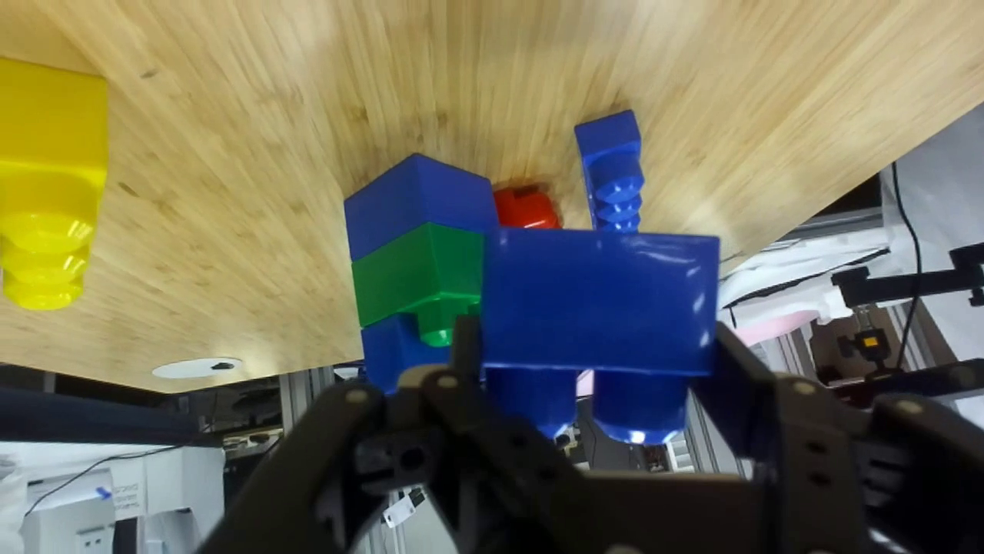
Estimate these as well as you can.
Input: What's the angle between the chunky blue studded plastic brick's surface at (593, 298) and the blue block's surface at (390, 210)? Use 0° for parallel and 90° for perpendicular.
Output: 38°
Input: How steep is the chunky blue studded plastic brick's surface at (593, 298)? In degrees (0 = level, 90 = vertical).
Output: 78°
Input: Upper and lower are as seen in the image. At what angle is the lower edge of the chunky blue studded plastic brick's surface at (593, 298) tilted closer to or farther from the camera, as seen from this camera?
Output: 2° closer
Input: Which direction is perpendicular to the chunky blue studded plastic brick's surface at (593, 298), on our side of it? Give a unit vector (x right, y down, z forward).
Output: [0.00, -0.07, -1.00]
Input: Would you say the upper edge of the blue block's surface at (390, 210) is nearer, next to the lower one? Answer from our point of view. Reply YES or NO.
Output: NO
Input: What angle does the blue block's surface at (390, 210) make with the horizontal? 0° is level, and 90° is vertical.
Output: 89°
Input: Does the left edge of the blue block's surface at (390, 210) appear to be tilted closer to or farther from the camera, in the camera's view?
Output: farther
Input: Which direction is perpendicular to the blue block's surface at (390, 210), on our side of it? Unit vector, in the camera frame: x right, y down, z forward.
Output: [-0.61, -0.09, -0.79]
